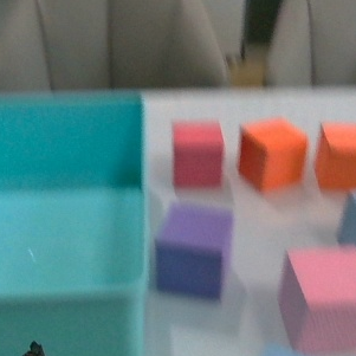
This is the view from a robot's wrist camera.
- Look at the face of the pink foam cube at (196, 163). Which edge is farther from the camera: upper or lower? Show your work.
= Normal (right, down, forward): (0.02, 0.54, -0.84)
Result: the lower edge
